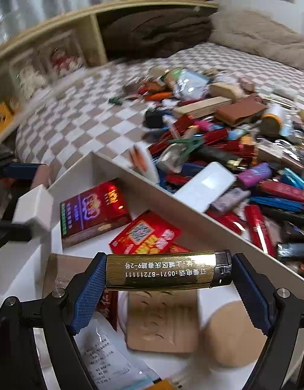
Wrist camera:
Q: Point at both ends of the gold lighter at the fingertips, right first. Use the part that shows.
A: (232,266) and (105,273)
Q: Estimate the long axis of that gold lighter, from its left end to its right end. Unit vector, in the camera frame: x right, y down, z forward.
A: (1.00, -0.04, -0.05)
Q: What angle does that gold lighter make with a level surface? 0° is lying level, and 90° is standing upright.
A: 3 degrees.
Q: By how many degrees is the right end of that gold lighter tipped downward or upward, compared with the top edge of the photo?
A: 3 degrees upward.
